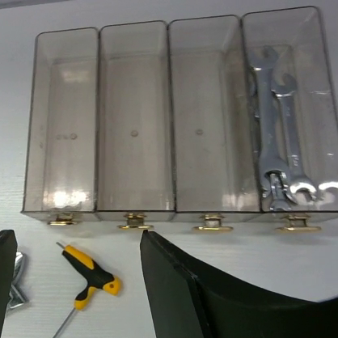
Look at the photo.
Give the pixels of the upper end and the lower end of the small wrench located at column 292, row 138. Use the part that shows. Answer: column 281, row 74 and column 302, row 201
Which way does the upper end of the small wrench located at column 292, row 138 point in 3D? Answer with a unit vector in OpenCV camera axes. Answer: [-0.06, -0.95, 0.31]
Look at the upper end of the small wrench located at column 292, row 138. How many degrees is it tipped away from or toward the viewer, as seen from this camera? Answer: away by 21°
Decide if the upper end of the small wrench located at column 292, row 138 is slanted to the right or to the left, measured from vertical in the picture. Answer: left
